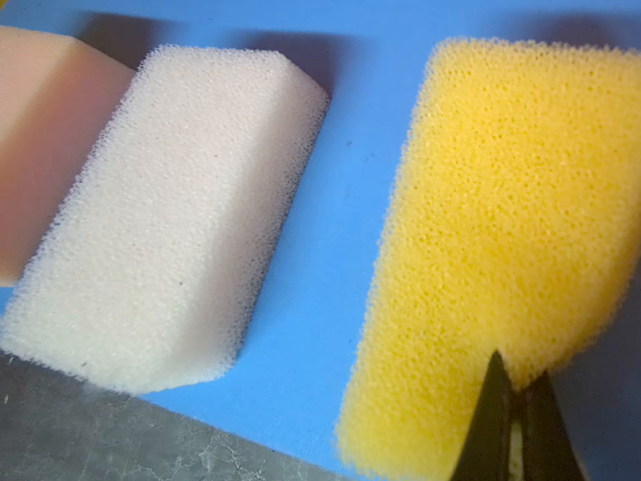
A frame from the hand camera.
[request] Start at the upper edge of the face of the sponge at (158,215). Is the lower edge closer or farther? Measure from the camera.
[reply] closer
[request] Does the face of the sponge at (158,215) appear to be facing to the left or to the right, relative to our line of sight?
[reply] to the left
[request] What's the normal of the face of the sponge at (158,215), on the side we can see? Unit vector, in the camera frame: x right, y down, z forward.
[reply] x=-0.57, y=-0.21, z=-0.79
